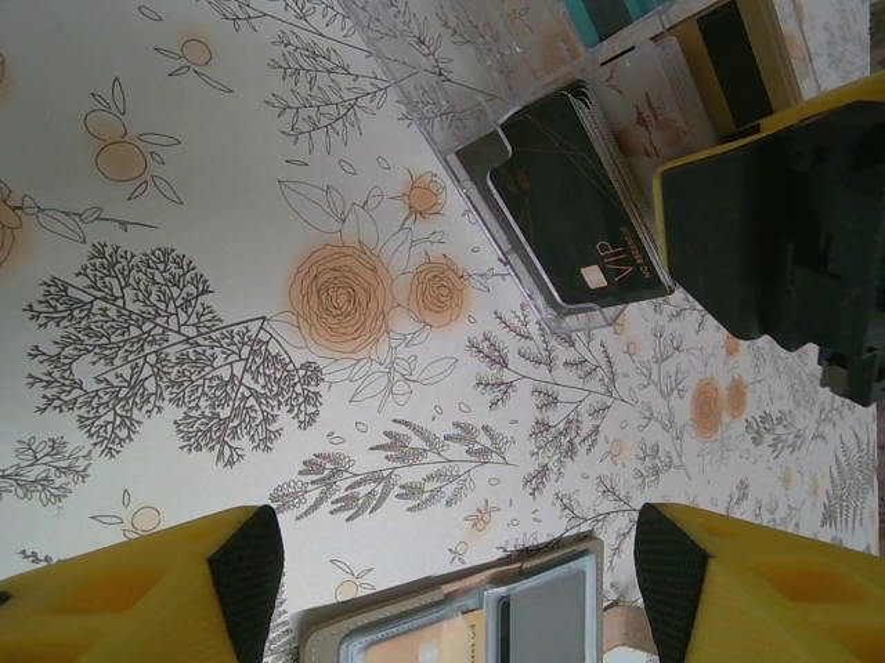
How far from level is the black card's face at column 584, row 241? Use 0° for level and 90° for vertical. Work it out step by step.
Normal (right, down, forward): [-0.40, 0.66, -0.63]
Up: [0.59, -0.02, -0.80]
Result: 75°
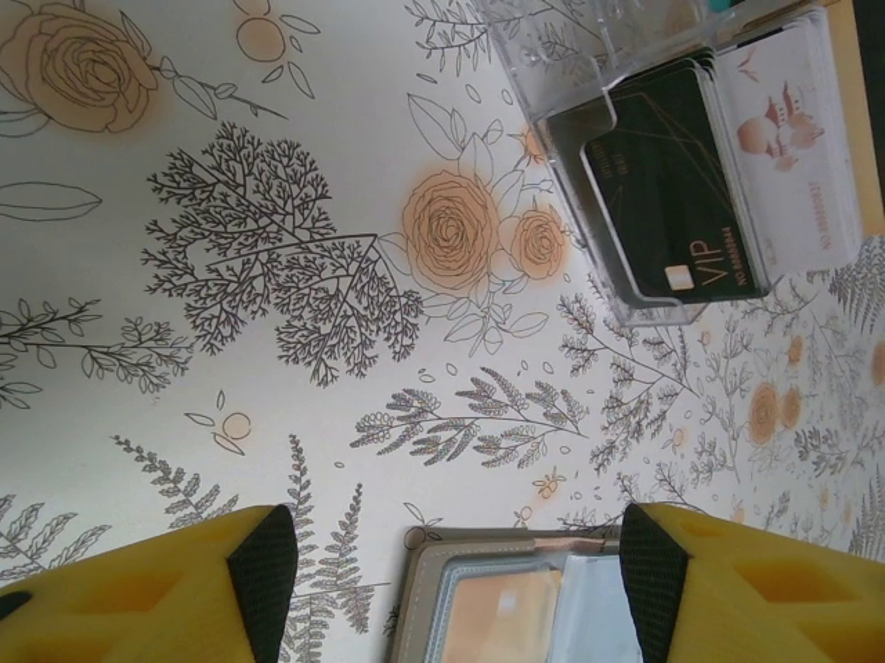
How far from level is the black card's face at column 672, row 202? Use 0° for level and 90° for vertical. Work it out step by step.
Normal (right, down, forward): [-0.56, 0.59, -0.58]
Up: [0.58, 0.07, -0.81]
Result: 79°
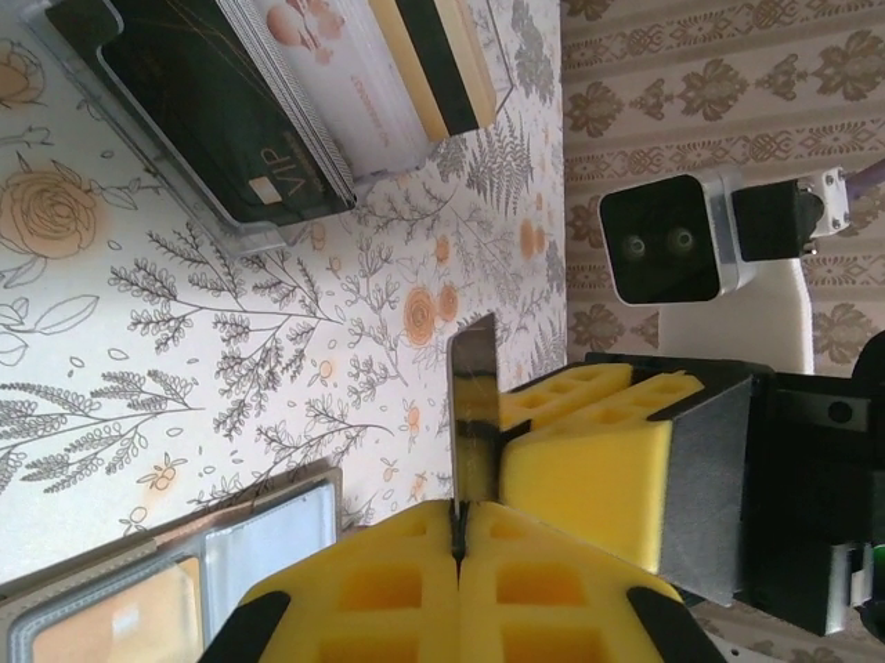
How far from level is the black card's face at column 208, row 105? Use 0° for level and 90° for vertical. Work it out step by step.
Normal (right, down, forward): [-0.08, 0.75, -0.66]
Up: [0.88, 0.02, -0.48]
Result: 75°
